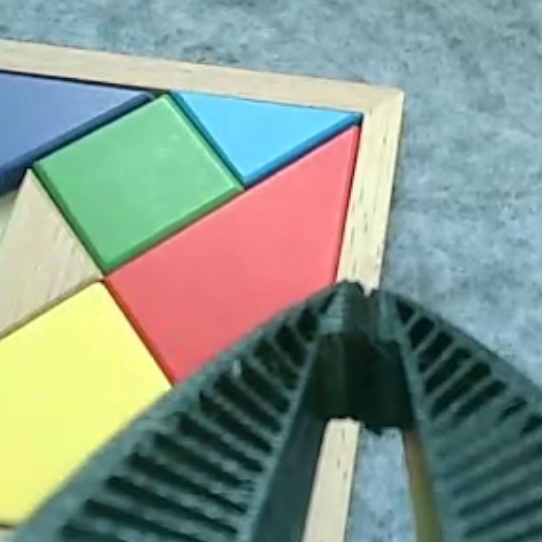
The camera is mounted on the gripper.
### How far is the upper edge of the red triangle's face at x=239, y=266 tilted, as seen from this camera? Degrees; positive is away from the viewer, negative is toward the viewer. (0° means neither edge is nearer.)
26

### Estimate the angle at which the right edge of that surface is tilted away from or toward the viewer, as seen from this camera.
toward the viewer by 6 degrees

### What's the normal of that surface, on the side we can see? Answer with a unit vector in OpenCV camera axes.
[-0.06, -0.43, -0.90]

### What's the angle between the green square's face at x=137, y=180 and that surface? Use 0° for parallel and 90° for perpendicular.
1 degree

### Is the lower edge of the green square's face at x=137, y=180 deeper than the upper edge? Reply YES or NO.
NO

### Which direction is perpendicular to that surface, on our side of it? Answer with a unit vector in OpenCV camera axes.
[-0.07, -0.45, -0.89]

